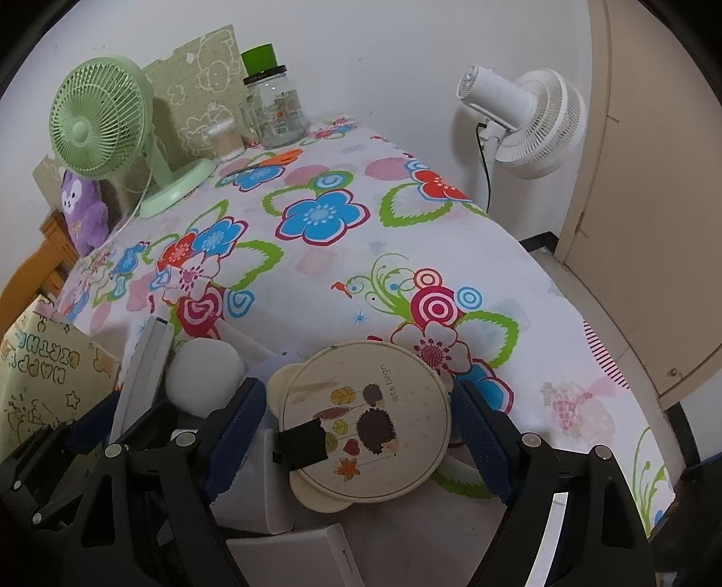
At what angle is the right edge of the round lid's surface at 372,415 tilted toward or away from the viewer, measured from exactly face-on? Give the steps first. Normal (right, down, forward): [-0.07, -0.62, -0.78]
Result: 2 degrees toward
